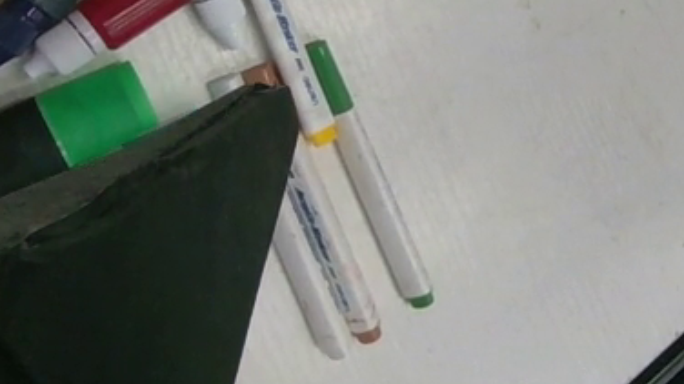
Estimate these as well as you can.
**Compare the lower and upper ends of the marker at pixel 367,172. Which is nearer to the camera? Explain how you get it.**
Ends: upper 315,40; lower 421,310
Axis, lower to upper (right, down, forward): (-0.37, -0.89, -0.28)
Result: The upper end.

